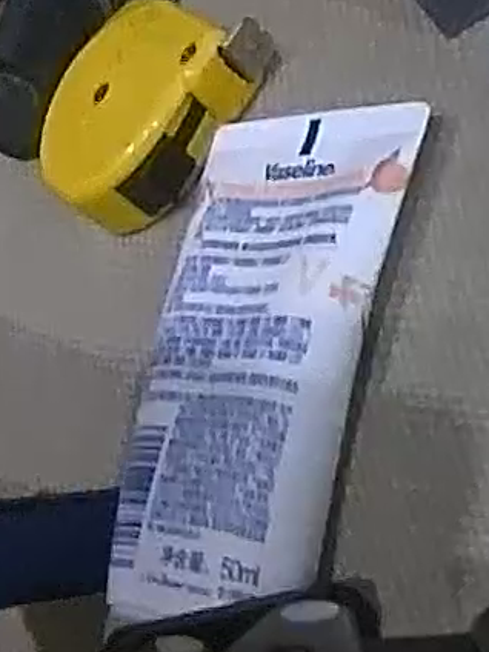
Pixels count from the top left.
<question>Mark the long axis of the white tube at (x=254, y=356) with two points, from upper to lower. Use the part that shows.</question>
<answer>(x=353, y=71) and (x=189, y=650)</answer>
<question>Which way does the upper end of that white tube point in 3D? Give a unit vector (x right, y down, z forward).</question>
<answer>[0.31, -0.89, 0.33]</answer>
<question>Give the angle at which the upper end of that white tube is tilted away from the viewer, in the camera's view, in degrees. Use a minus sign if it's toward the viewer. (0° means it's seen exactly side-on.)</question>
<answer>19</answer>
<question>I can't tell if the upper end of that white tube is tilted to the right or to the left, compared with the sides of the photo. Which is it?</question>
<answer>right</answer>
